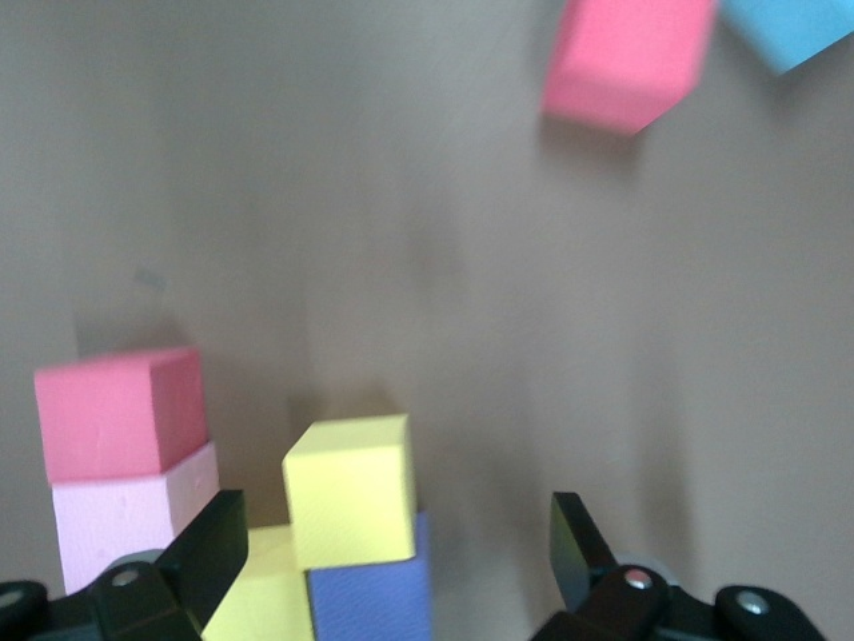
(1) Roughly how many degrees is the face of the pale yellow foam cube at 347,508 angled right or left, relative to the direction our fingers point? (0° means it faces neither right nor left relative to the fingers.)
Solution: 3 degrees right.
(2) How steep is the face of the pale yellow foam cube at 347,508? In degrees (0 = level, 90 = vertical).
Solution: 3 degrees.
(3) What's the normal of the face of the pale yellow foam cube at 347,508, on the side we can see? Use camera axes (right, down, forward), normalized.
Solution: (0.04, 0.05, -1.00)
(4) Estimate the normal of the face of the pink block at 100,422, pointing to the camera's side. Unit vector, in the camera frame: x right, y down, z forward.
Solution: (0.02, 0.06, -1.00)
